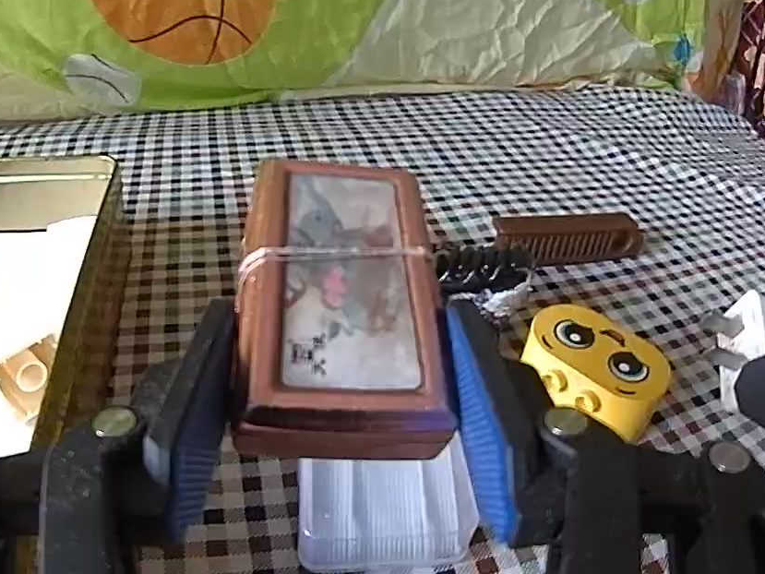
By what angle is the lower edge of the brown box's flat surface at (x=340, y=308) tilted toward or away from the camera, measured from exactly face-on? Toward by 34 deg
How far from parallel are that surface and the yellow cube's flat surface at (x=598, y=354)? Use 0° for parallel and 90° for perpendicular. 16 deg
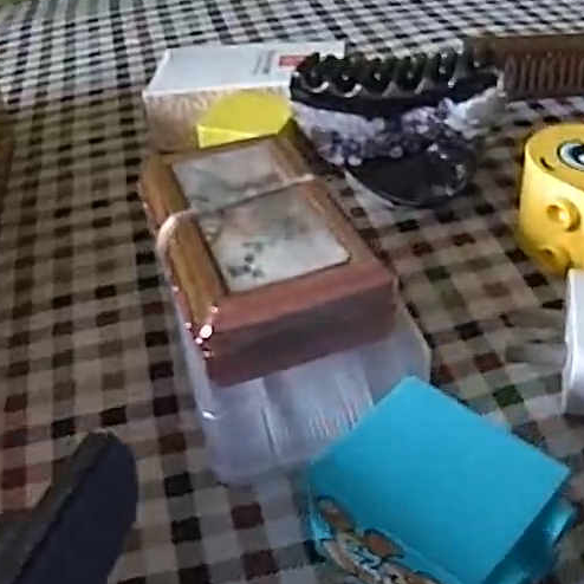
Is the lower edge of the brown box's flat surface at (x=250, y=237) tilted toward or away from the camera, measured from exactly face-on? Toward
